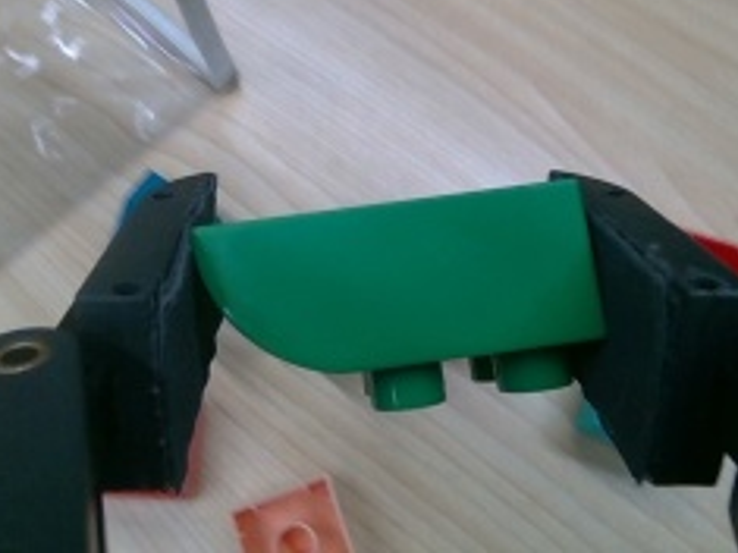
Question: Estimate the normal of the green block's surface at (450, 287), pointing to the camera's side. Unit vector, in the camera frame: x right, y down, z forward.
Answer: [0.09, 0.06, -0.99]

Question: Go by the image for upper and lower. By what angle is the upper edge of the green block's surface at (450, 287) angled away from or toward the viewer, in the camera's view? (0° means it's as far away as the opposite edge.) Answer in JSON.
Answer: {"direction": "toward", "degrees": 4}

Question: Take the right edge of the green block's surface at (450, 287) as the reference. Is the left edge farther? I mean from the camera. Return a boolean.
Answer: False

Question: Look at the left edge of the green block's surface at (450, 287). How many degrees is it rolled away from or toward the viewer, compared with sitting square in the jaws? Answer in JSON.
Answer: {"direction": "toward", "degrees": 1}

